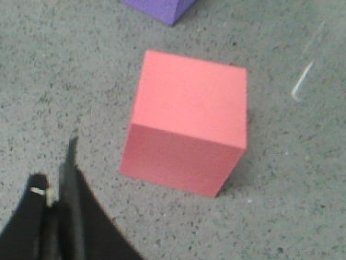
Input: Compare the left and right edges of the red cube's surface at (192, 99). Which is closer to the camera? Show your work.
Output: Normal (right, down, forward): [0.22, -0.57, -0.79]
Result: left
